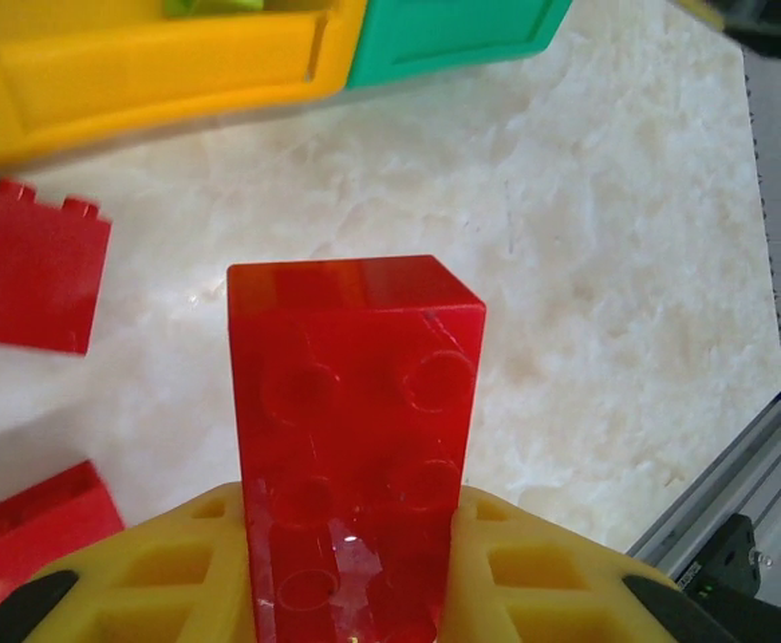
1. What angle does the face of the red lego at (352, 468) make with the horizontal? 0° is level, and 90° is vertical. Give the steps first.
Normal (right, down, forward): x=0.23, y=0.36, z=-0.91
Up: x=0.60, y=0.00, z=-0.80
Result: 31°
